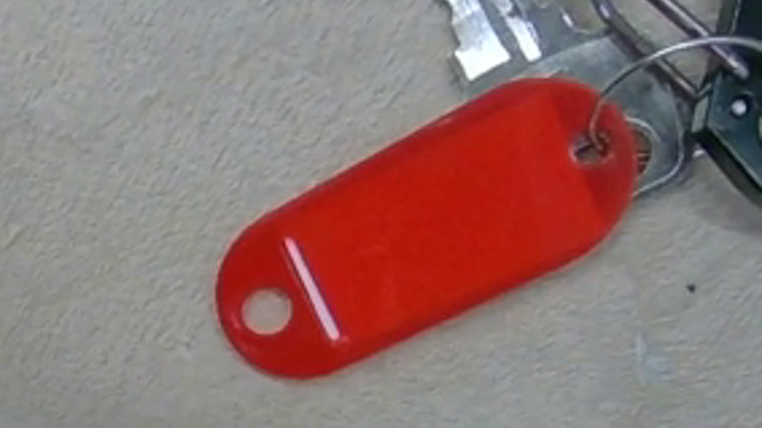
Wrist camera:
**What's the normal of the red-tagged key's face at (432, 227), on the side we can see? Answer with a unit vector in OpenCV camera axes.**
[-0.01, -0.01, -1.00]

